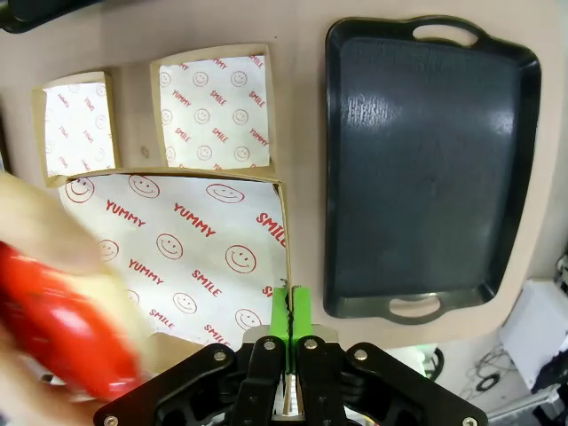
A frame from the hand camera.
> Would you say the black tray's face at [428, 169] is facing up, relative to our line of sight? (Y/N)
N
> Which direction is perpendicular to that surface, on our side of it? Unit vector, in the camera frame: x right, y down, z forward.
x=-0.02, y=0.41, z=-0.91
